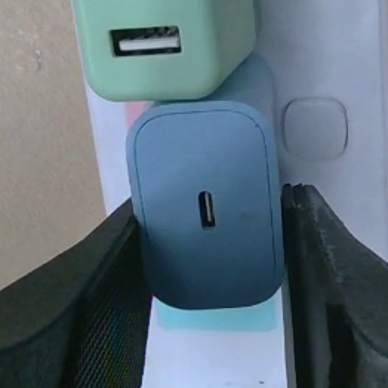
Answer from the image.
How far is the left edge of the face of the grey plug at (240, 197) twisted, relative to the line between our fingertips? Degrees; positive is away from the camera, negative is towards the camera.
2
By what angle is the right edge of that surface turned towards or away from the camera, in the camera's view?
3 deg towards the camera
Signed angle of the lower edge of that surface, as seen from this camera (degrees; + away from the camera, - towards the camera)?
23
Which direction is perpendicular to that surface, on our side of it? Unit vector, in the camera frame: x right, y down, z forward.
(-0.12, 0.39, -0.91)
